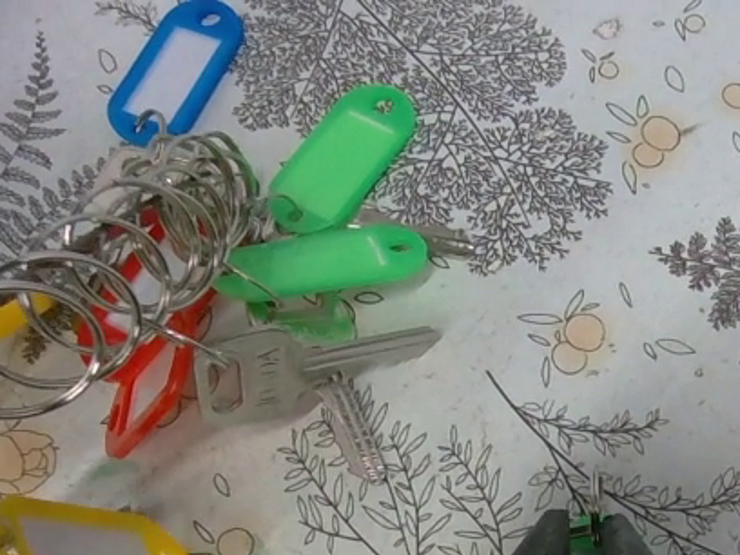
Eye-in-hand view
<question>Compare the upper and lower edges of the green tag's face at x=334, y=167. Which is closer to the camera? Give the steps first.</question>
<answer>Normal (right, down, forward): (-0.24, -0.49, -0.84)
Result: Lower.</answer>
